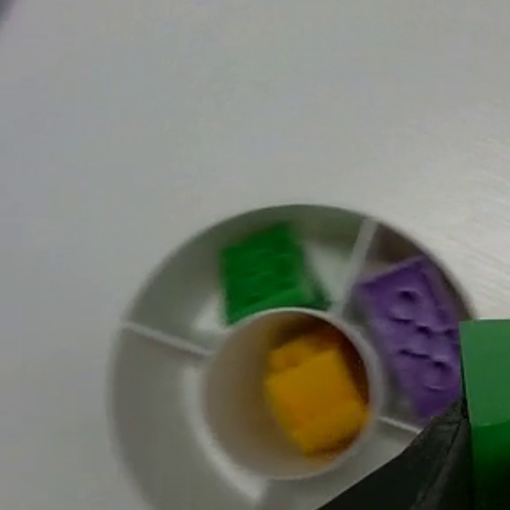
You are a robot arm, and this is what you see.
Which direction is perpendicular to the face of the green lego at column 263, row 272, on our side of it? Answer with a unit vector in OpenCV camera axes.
x=-0.42, y=-0.56, z=-0.71
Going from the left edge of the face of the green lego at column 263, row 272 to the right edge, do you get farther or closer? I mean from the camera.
closer
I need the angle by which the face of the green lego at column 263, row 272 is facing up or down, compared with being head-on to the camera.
up by 37 degrees
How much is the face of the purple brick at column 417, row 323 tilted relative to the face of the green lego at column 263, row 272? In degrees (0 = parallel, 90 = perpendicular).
32 degrees
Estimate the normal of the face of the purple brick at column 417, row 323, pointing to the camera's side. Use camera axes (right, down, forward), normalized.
x=-0.23, y=-0.12, z=-0.97
